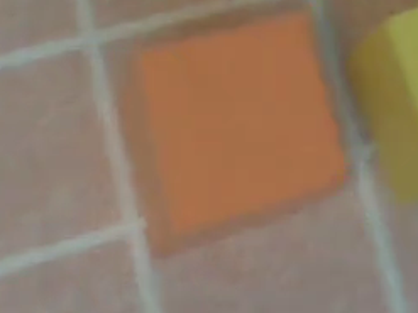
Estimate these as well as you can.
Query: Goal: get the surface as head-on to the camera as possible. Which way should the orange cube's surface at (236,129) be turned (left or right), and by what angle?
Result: turn it 7 degrees left
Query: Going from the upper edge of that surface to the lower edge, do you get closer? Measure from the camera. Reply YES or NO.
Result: YES
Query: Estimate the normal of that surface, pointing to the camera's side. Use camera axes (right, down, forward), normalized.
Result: (0.10, -0.16, -0.98)
